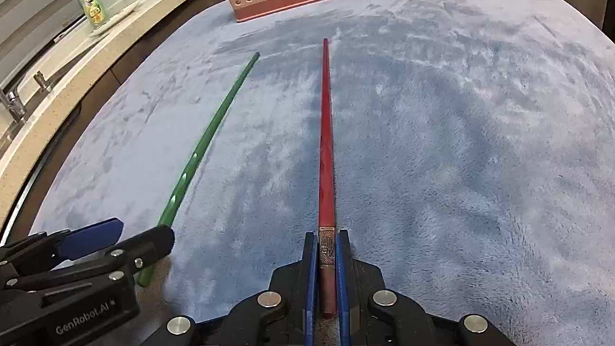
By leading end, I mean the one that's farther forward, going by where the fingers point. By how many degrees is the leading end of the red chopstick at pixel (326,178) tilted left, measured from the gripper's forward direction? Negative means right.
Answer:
1
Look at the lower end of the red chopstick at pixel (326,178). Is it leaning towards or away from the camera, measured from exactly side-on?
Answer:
Towards
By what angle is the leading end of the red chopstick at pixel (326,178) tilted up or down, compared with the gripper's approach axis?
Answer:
33 degrees up
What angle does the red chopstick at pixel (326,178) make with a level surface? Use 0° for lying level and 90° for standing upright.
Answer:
2 degrees
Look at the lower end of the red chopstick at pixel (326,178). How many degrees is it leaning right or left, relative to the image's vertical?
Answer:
0 degrees
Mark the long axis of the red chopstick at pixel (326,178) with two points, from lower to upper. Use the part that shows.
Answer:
(327,316) and (325,38)
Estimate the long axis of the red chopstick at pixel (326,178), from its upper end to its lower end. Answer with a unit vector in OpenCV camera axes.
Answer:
[-0.04, 0.75, -0.66]
